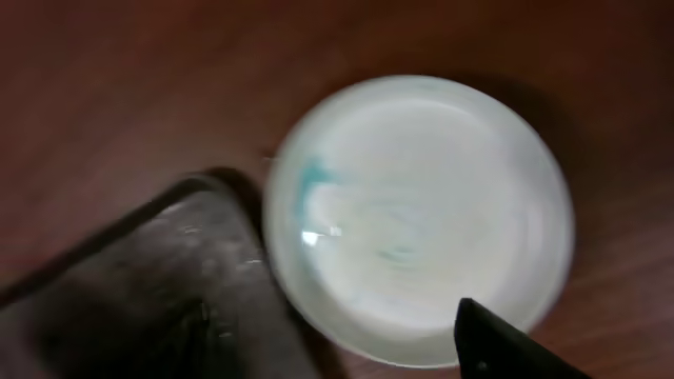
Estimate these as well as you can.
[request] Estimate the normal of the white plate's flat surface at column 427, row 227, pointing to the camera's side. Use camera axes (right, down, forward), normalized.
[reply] x=-0.28, y=0.05, z=-0.96
